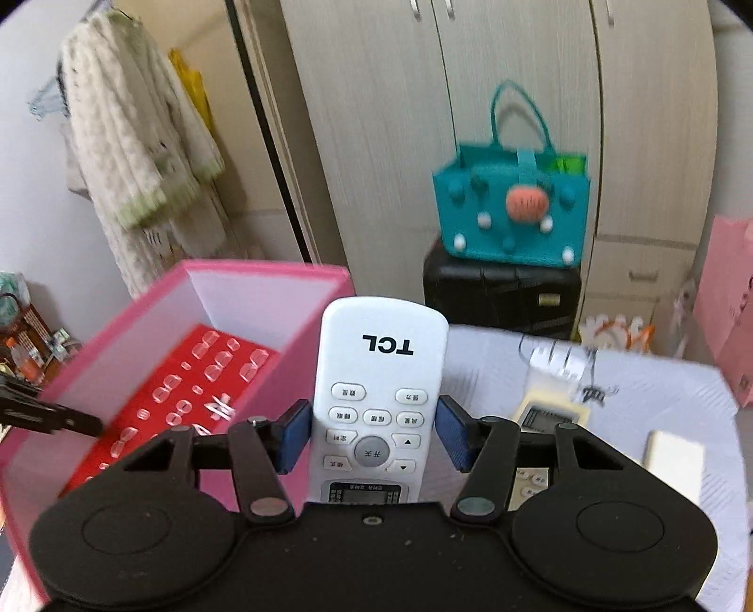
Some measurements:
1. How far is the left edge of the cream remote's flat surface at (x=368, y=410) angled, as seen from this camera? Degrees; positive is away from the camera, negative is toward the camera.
-3
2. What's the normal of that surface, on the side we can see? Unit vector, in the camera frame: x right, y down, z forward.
[0.07, -0.03, -1.00]
